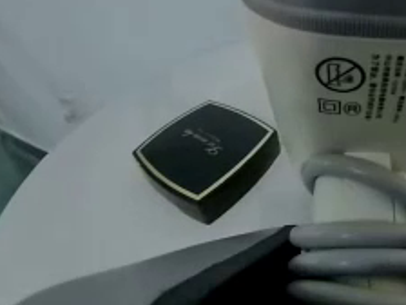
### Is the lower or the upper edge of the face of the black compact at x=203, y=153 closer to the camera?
The lower edge.

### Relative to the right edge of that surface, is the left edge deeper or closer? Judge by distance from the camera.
Deeper.

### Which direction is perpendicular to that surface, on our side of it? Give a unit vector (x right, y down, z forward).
x=-0.25, y=-0.66, z=-0.71

